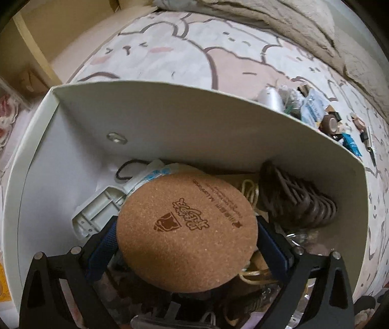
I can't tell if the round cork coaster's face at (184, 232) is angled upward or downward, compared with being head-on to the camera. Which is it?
up

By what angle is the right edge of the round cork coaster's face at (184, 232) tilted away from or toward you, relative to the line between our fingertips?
0 degrees

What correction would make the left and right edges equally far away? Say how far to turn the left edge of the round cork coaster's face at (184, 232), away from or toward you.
turn it 1 degree away from me

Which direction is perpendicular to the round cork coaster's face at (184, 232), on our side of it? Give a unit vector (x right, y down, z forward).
[0.07, -0.67, -0.74]

